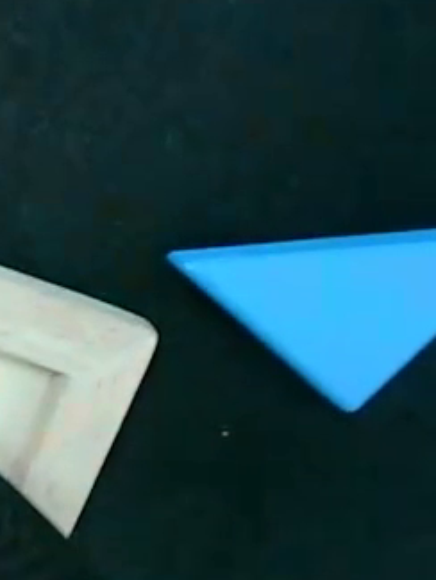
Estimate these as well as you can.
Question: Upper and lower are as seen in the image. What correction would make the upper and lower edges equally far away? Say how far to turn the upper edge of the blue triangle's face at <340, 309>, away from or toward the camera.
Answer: Turn it away from the camera by 17°.

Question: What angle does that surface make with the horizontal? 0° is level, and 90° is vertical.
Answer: 2°.

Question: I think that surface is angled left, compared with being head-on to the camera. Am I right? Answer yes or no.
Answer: No.

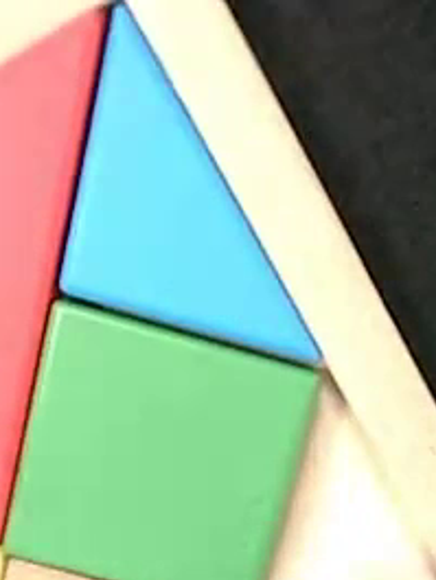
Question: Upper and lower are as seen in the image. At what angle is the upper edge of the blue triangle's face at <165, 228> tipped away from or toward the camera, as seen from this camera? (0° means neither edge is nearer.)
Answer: Toward the camera by 1°.

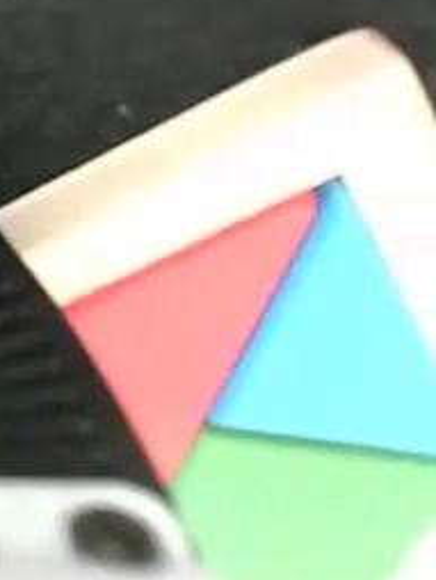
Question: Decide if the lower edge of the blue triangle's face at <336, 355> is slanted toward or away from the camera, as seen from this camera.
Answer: Away from the camera.

